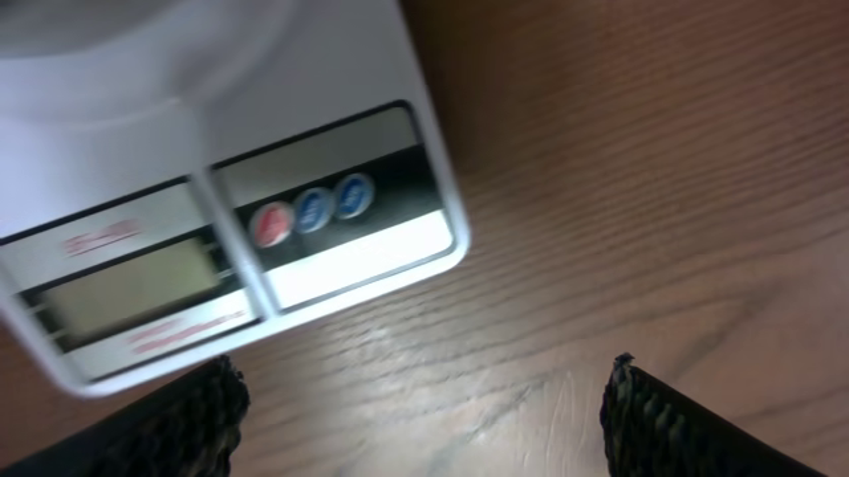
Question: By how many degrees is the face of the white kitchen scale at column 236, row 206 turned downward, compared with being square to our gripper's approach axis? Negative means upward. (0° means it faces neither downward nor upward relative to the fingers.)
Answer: -10

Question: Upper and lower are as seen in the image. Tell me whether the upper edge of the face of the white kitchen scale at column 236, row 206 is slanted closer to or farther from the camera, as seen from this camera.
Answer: closer

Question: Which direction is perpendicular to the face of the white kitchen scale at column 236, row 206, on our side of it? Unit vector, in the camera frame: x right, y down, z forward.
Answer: (0.15, 0.28, -0.95)

